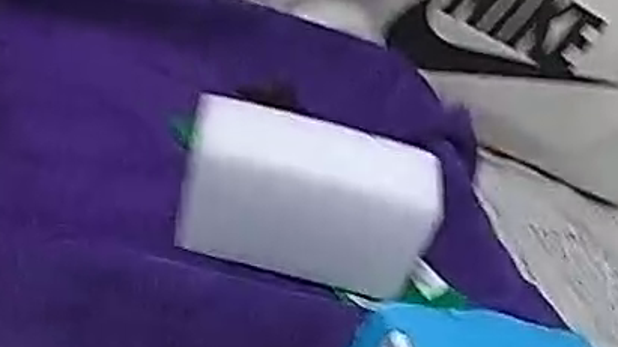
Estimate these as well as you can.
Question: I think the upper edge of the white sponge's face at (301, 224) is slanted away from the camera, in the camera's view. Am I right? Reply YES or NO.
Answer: NO

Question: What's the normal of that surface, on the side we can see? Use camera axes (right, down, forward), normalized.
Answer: (-0.03, 0.60, -0.80)

